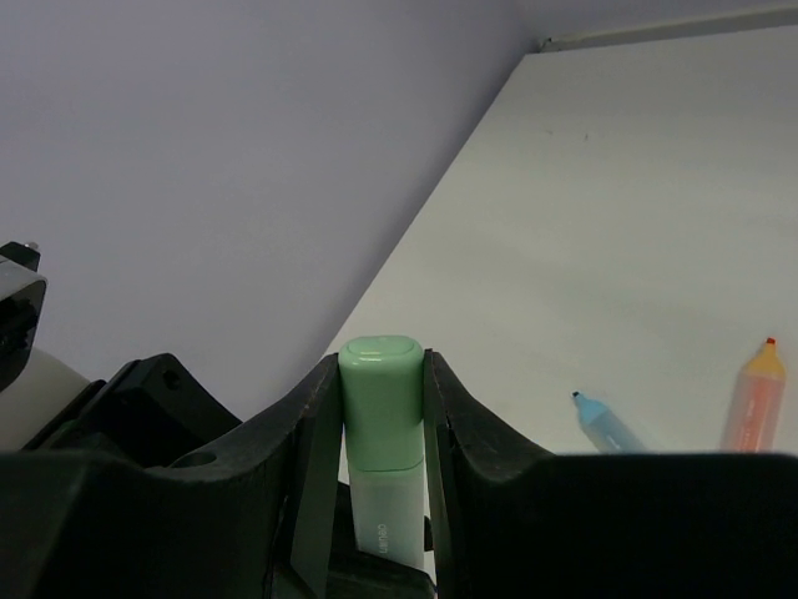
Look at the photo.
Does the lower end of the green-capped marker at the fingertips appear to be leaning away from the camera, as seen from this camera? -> yes
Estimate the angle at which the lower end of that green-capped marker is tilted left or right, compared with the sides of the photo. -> 2° right
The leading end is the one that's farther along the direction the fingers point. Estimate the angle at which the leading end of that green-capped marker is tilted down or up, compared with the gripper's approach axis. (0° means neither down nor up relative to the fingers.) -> 68° up
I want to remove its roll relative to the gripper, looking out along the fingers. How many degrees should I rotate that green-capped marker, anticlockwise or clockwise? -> 0°
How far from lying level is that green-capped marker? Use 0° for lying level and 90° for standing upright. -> 47°
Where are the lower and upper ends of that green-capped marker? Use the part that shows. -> [389, 569] and [380, 336]
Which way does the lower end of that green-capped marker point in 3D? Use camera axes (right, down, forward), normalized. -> x=0.02, y=0.89, z=0.46
